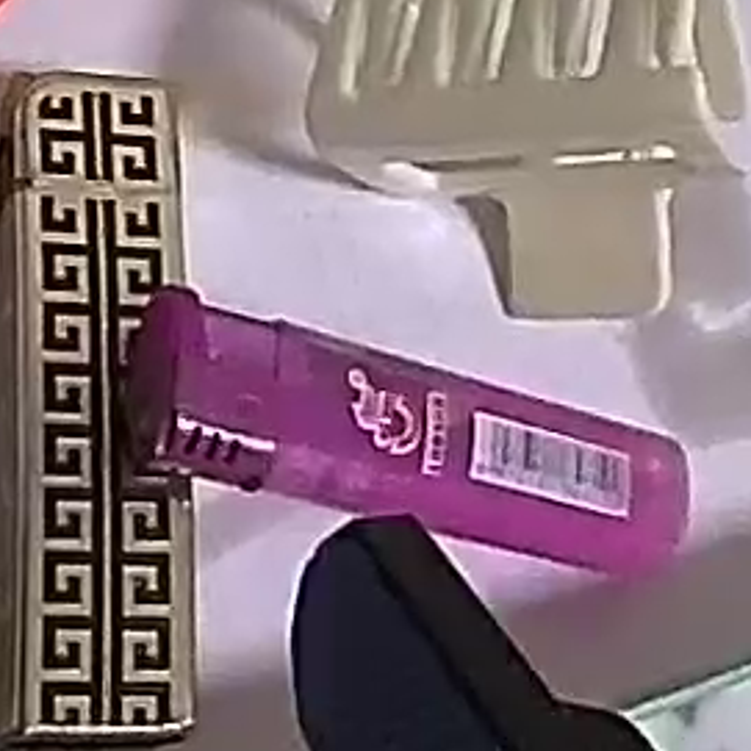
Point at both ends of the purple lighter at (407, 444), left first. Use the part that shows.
(126, 363) and (686, 521)
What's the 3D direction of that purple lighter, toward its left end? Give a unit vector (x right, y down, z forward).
(-0.82, -0.25, -0.52)
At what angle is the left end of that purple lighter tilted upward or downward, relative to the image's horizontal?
16 deg upward
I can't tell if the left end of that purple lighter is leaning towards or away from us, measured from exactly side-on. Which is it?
towards us
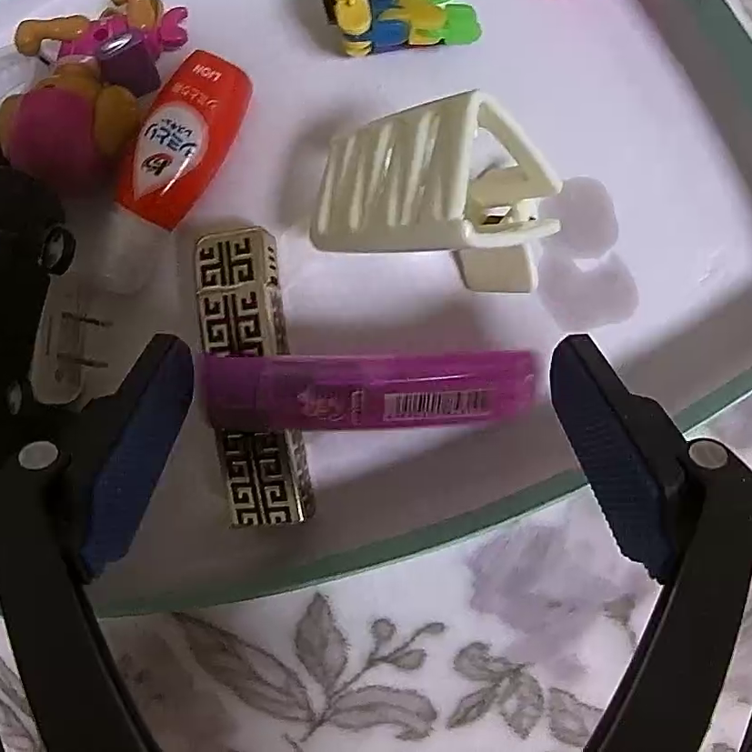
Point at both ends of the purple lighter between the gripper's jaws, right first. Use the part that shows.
(537, 381) and (200, 396)
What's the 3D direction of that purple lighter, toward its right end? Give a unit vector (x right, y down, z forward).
(0.99, -0.05, -0.10)
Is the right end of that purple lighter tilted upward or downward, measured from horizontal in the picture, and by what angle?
2 deg upward
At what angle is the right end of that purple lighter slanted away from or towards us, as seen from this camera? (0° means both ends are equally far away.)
7 deg towards us
